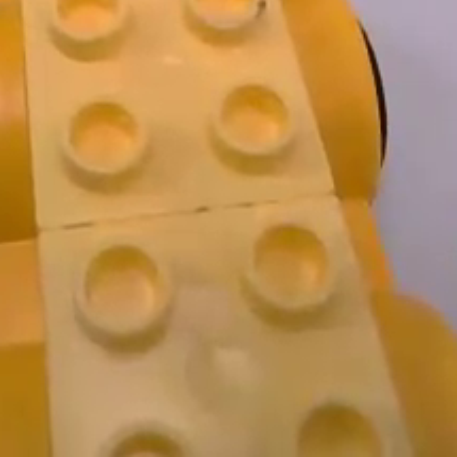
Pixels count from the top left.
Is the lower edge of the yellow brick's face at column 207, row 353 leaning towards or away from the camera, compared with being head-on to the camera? Towards
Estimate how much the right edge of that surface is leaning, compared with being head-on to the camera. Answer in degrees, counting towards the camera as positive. -4
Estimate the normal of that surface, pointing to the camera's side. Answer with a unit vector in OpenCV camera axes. [0.09, -0.39, -0.91]
